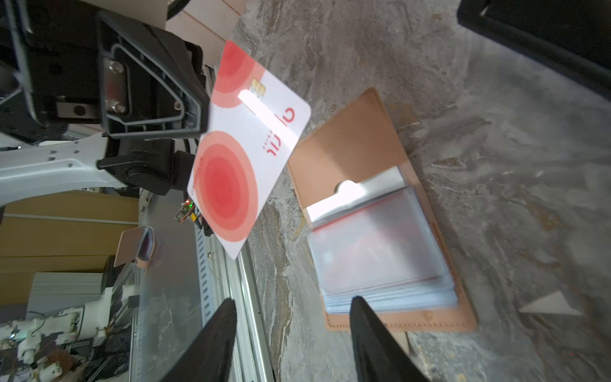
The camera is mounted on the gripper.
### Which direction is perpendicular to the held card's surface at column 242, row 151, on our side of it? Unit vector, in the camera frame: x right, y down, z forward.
(-0.55, 0.17, -0.82)

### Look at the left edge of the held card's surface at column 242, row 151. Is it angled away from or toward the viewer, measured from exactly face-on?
away from the viewer

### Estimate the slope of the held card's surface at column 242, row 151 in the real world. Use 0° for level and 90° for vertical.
21 degrees

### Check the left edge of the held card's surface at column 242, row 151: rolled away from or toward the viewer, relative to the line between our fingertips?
away from the viewer

